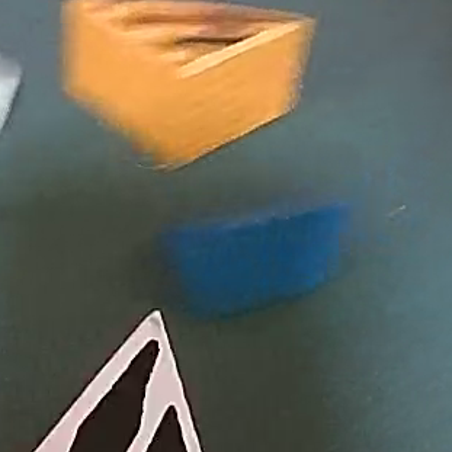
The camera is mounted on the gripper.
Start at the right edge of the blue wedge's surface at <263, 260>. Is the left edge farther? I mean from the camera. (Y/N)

N

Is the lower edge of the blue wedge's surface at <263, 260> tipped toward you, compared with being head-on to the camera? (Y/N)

N

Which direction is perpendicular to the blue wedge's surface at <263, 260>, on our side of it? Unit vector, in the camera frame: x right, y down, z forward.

[0.44, 0.54, -0.72]

